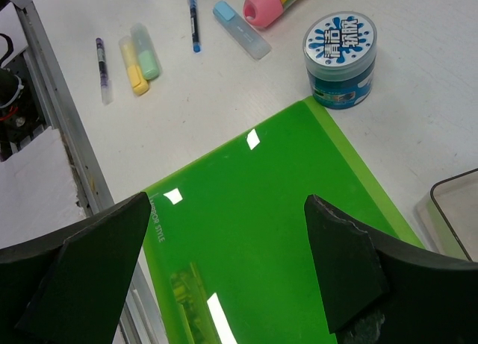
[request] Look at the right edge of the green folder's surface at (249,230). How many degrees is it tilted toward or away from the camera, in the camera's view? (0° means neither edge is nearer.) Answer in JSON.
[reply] {"direction": "toward", "degrees": 17}
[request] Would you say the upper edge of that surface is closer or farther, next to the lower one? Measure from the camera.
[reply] Farther.
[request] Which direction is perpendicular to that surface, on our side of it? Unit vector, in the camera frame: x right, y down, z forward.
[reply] x=-0.32, y=-0.33, z=-0.89
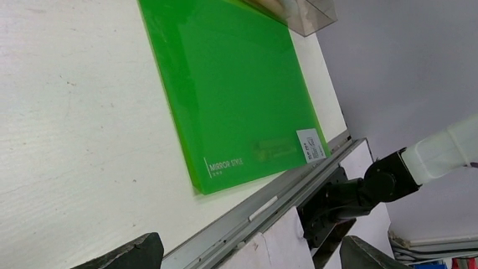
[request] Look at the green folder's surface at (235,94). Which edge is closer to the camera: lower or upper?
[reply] Lower.
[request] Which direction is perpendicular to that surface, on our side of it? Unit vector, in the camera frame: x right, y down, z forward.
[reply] x=0.73, y=-0.33, z=-0.60
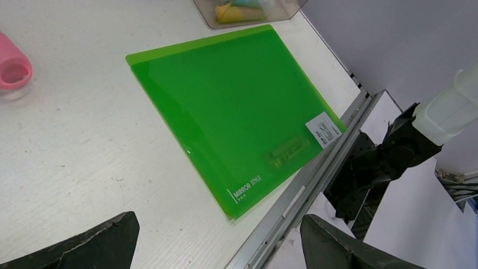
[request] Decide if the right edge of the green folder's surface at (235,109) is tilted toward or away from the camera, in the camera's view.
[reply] Away.
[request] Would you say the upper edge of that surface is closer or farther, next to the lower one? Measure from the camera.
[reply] Farther.
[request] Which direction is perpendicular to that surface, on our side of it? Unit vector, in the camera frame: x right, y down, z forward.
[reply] x=0.51, y=-0.46, z=-0.73
